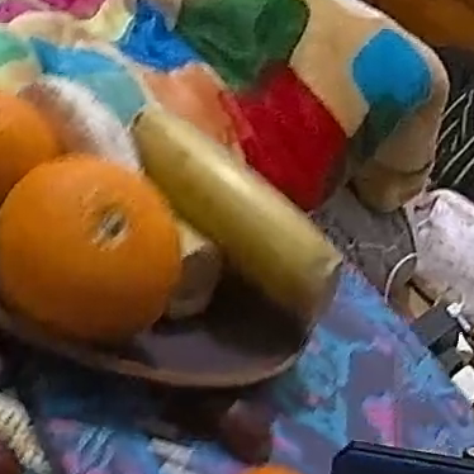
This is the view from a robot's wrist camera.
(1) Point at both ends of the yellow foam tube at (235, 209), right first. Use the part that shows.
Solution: (328, 305) and (134, 120)
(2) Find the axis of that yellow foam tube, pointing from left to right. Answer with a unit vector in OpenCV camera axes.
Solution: [0.71, 0.64, -0.28]
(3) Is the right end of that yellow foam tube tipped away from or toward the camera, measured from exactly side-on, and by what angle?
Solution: toward the camera by 18°
